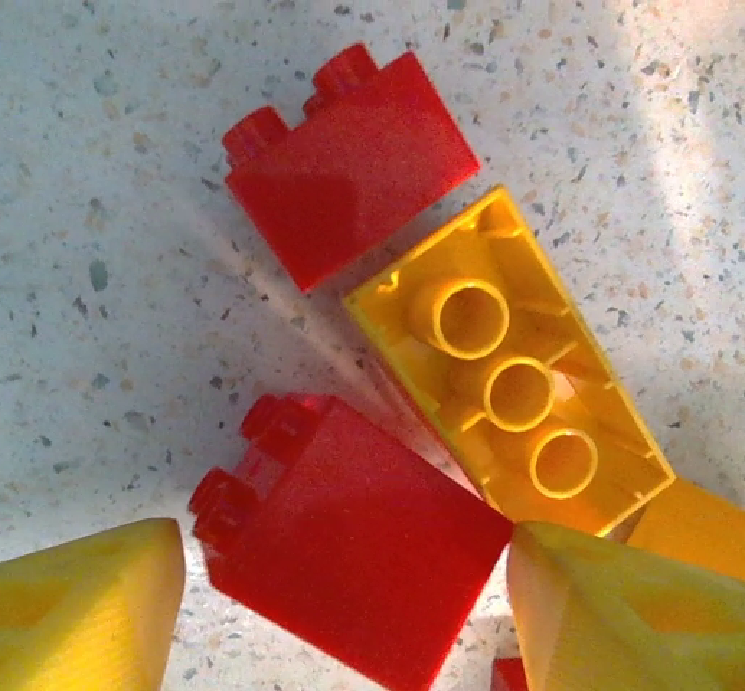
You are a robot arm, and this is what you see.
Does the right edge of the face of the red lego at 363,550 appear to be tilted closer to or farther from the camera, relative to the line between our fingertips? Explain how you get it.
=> Normal (right, down, forward): [0.30, 0.00, -0.95]
Line between the fingertips: [1.00, 0.00, 0.04]
Result: Farther.
